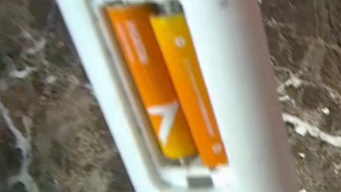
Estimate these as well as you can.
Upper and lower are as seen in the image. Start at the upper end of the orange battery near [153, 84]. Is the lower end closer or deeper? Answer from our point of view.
deeper

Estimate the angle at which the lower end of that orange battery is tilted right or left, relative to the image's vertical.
22 degrees right

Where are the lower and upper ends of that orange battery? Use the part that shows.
[183, 159] and [120, 2]

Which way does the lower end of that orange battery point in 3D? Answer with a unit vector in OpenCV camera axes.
x=0.29, y=0.89, z=0.34

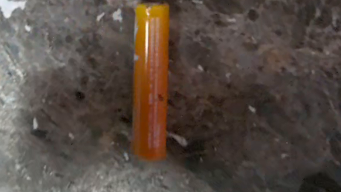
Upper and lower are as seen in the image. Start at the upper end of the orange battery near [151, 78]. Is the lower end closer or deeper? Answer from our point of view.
deeper

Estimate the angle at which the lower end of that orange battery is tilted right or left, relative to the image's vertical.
3 degrees left

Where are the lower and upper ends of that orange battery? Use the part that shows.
[147, 159] and [155, 3]

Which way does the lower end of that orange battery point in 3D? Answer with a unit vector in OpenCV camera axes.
x=-0.07, y=0.96, z=0.27

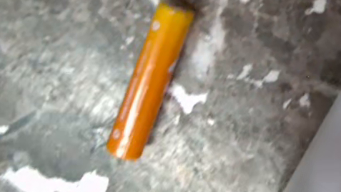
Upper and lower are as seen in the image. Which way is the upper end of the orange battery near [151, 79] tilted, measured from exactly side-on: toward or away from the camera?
toward

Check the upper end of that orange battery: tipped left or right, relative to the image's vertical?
right

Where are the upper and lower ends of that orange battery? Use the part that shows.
[179, 5] and [121, 159]

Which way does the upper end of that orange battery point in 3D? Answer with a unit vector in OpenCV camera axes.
x=0.33, y=-0.87, z=-0.37

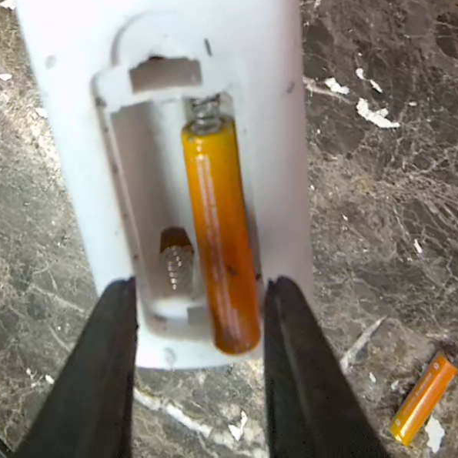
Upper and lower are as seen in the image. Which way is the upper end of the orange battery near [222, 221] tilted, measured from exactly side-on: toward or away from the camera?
toward

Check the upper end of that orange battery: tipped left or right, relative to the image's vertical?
left

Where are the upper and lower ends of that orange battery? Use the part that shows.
[204, 106] and [242, 353]

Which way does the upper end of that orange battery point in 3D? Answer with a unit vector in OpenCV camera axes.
x=-0.13, y=-0.81, z=-0.57

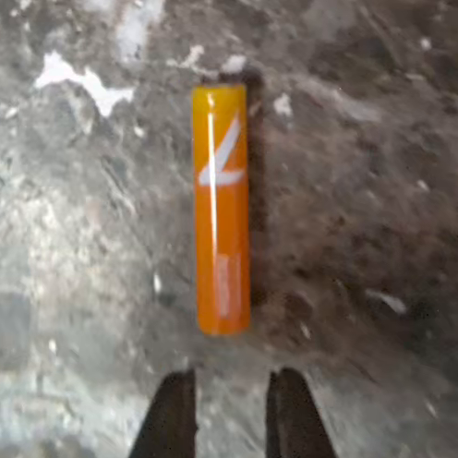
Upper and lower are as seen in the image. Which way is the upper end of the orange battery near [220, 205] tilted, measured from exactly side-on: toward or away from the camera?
toward

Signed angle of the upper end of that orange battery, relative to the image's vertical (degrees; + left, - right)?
2

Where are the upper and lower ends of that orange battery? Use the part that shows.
[216, 86] and [224, 335]

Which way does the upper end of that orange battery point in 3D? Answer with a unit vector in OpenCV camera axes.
x=-0.03, y=-0.95, z=-0.31

